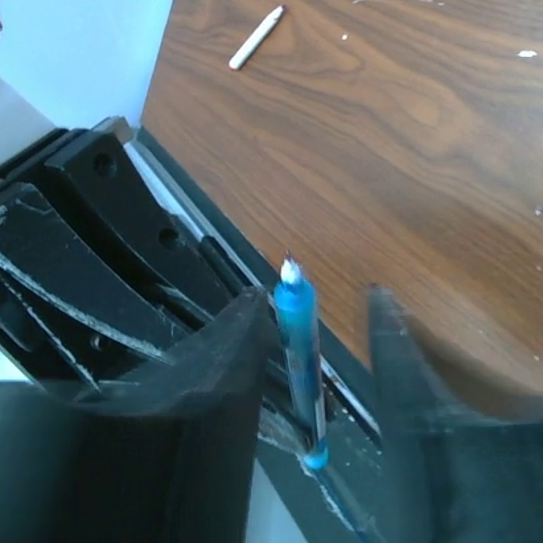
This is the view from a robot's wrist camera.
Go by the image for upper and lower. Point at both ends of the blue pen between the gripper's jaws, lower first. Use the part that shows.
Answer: (319, 468) and (289, 256)
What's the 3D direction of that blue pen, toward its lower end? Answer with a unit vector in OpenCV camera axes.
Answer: (0.12, 0.63, 0.76)
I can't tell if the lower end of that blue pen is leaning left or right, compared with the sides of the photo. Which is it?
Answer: right
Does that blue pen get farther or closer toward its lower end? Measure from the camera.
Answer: farther
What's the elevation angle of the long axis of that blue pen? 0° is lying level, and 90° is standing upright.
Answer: 33°
